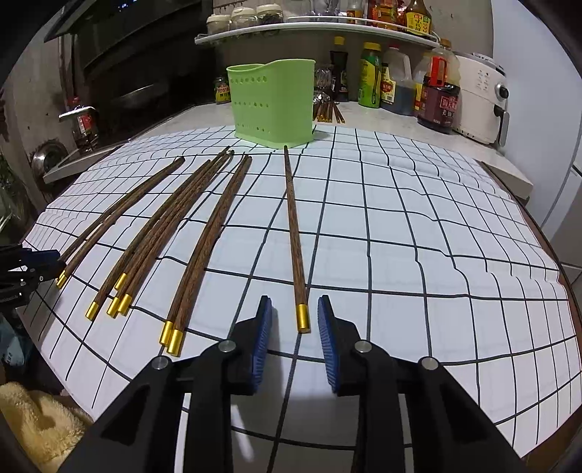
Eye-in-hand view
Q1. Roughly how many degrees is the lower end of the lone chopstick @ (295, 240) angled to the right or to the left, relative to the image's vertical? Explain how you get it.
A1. Ends: lower (304, 333); upper (285, 146)
Result: 6° right

